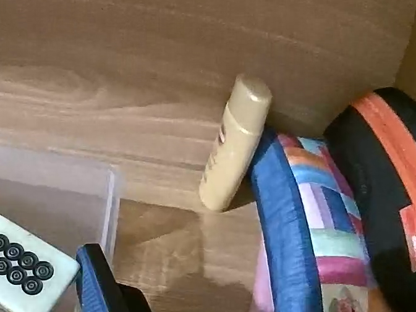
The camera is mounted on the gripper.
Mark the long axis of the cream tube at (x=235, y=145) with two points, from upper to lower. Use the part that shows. (x=257, y=78) and (x=208, y=210)
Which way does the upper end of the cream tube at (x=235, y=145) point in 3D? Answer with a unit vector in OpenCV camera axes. x=0.28, y=-0.78, z=-0.56
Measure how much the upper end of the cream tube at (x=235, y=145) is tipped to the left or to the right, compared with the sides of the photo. 20° to the right
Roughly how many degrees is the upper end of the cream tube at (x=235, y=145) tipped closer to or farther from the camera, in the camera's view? 32° closer to the camera
